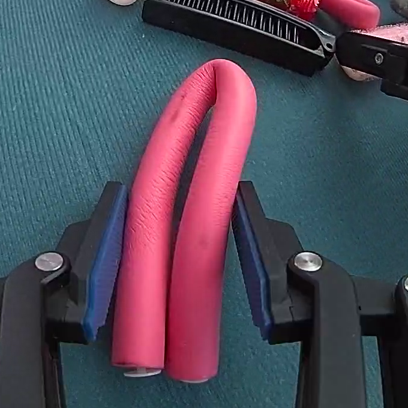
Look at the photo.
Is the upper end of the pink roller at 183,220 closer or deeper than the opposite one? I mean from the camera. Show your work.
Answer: Ends: upper 213,57; lower 151,379
Axis, lower to upper (right, down, forward): (0.15, -0.92, 0.36)
Result: Deeper.
